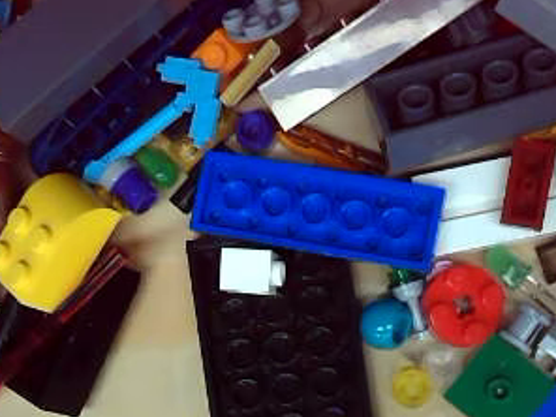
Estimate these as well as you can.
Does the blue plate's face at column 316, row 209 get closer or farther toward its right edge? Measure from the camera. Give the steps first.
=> Normal (right, down, forward): x=-0.21, y=-0.25, z=-0.94
Result: closer
